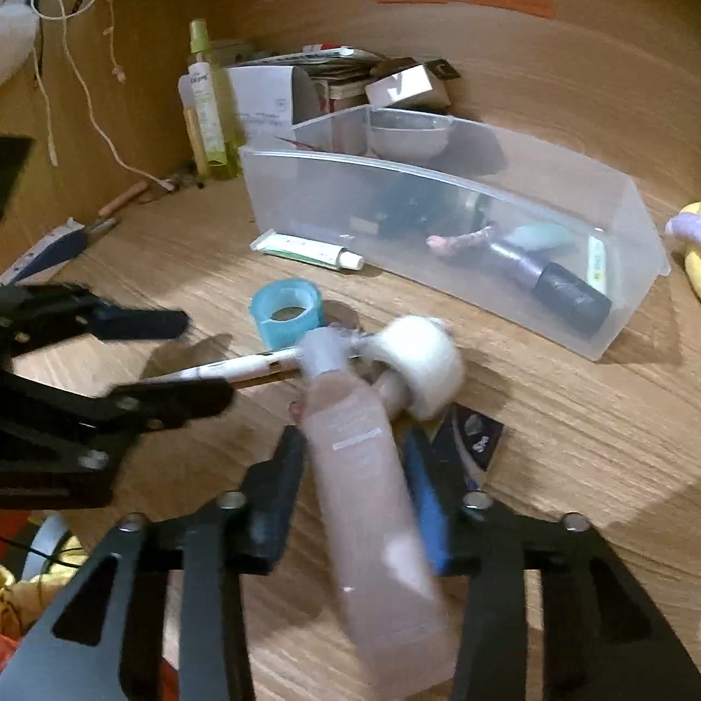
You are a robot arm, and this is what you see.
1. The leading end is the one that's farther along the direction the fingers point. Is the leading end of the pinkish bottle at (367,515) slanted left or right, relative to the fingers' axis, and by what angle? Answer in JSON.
{"direction": "left", "degrees": 17}
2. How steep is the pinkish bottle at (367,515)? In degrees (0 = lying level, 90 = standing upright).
0°
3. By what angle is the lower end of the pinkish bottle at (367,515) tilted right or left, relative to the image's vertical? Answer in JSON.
{"direction": "right", "degrees": 16}
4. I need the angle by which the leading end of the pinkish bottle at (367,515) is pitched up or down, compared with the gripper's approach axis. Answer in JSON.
{"direction": "up", "degrees": 35}
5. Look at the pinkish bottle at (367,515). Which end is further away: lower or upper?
upper
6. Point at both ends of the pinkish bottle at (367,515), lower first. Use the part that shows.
(423,692) and (316,330)
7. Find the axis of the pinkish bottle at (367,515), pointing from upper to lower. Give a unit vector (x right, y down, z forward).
(0.25, 0.73, -0.64)
